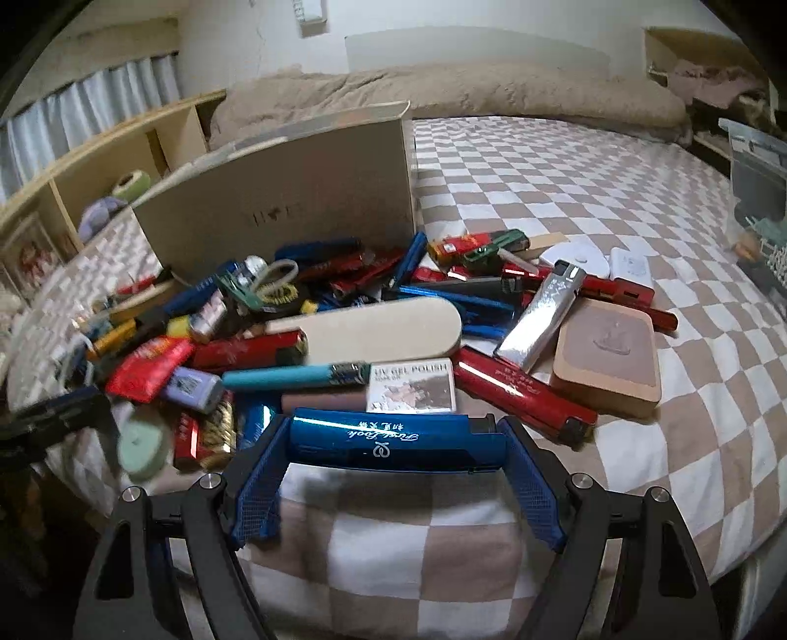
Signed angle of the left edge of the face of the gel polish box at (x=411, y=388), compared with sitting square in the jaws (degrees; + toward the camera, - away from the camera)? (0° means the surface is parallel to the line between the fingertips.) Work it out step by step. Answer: Normal (right, down, forward): x=-0.15, y=-0.73, z=-0.66
Line between the fingertips: x=1.00, y=0.00, z=-0.01
Result: -9
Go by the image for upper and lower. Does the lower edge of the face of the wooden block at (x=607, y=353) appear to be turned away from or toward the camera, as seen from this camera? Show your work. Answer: Normal (right, down, forward): x=-0.19, y=-0.75, z=-0.63
Result: toward the camera
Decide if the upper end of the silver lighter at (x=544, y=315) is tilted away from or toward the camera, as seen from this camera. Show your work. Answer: Ends: upper (x=577, y=264); lower (x=508, y=365)
Axis, lower to upper (right, down, forward): x=0.67, y=-0.72, z=0.18
Result: away from the camera
